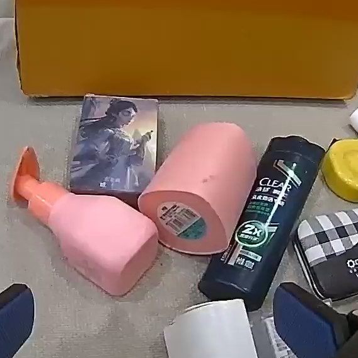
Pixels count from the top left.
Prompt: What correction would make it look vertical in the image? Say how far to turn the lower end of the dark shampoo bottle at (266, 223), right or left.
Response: turn it right by 23°

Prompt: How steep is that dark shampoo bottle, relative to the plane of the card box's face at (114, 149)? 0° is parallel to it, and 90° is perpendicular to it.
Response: 2°

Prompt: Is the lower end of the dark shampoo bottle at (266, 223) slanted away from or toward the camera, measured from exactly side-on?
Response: toward

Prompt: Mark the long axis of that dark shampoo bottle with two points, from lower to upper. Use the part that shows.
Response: (229, 309) and (301, 136)

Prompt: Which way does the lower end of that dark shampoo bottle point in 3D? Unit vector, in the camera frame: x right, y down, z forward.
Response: [-0.42, 0.71, -0.56]

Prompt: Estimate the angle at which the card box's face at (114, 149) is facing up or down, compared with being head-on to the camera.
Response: up by 41°

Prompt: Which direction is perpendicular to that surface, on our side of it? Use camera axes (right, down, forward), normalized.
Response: [0.12, -0.60, -0.79]

